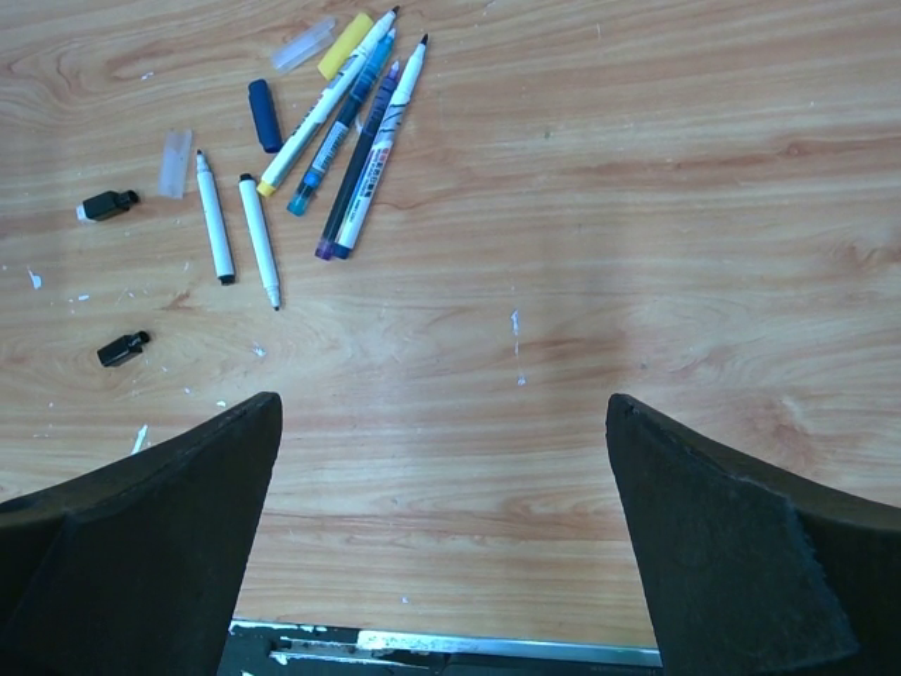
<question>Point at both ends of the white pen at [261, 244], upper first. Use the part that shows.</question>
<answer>[244, 174] and [277, 310]</answer>
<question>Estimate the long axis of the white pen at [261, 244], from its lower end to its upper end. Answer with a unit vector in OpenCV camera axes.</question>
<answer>x=-0.24, y=-0.97, z=0.00</answer>
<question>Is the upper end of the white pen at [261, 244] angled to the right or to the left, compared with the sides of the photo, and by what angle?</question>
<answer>14° left.</answer>
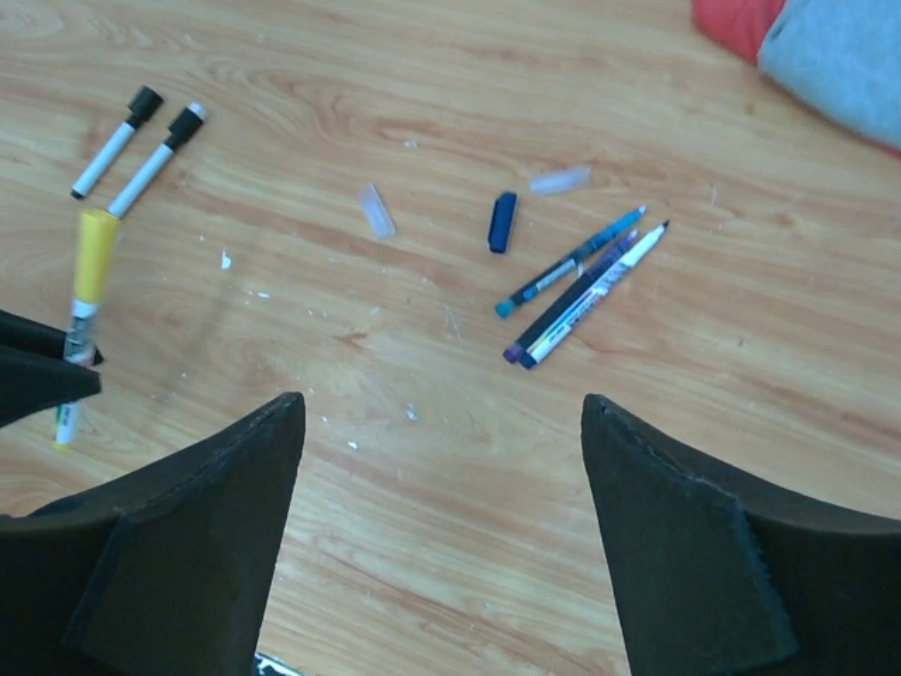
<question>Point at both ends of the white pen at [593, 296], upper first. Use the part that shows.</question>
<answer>[668, 220] and [524, 366]</answer>
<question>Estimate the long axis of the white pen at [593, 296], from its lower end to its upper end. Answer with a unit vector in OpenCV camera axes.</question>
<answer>x=0.71, y=-0.70, z=0.08</answer>
